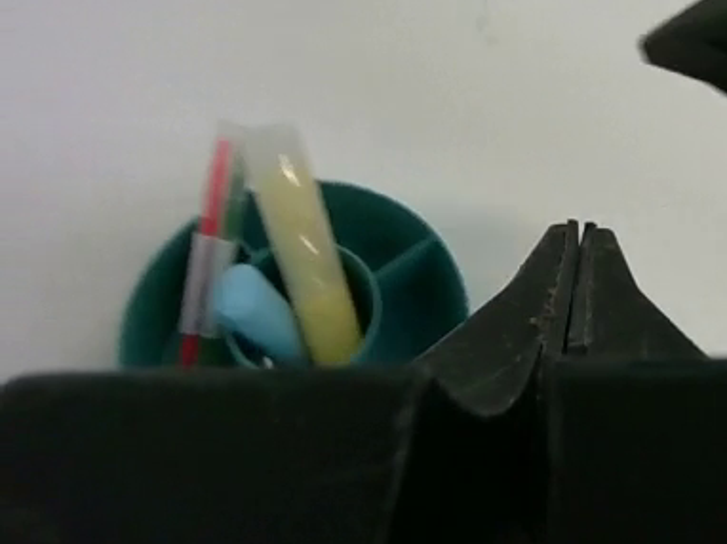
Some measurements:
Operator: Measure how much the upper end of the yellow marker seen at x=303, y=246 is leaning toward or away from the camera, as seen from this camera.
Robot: 19° toward
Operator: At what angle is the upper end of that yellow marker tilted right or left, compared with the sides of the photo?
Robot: 18° left
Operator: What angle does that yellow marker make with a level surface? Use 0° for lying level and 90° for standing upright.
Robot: 42°
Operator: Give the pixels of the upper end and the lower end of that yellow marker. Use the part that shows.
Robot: x=264, y=127 and x=343, y=363
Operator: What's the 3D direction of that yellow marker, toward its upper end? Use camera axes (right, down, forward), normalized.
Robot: x=-0.28, y=-0.89, z=-0.37
